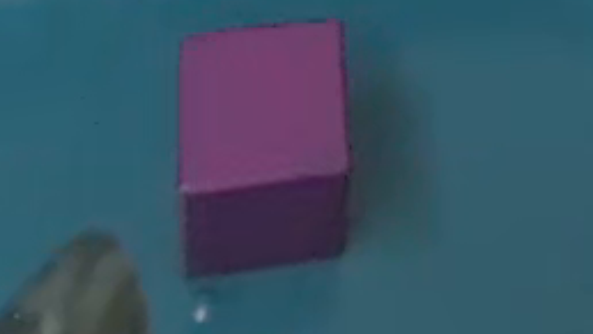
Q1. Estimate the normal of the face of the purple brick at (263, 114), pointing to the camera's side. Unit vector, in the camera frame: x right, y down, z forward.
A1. x=-0.06, y=-0.41, z=-0.91

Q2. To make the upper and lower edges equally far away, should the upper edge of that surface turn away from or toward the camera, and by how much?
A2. turn it toward the camera by 26 degrees

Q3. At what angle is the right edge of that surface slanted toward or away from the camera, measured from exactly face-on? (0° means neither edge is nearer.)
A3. toward by 5 degrees

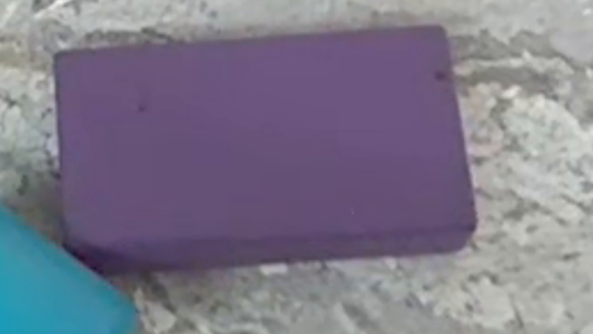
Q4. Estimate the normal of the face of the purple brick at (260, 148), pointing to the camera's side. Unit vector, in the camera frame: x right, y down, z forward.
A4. x=0.10, y=-0.29, z=-0.95

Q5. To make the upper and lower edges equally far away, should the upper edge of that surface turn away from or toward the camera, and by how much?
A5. turn it toward the camera by 18 degrees

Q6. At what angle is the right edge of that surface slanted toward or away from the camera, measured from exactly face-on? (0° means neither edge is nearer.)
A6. away by 5 degrees

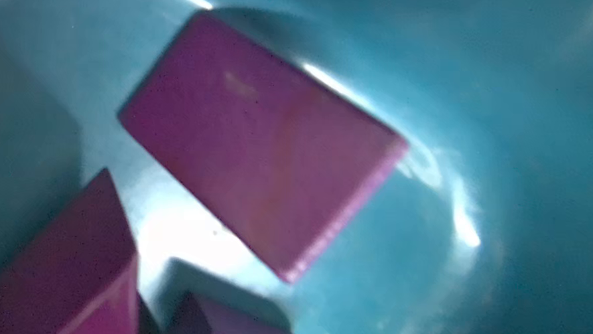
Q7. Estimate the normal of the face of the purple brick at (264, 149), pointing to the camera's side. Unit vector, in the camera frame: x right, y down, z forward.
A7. x=-0.12, y=0.02, z=-0.99

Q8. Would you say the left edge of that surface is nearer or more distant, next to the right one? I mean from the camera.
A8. more distant

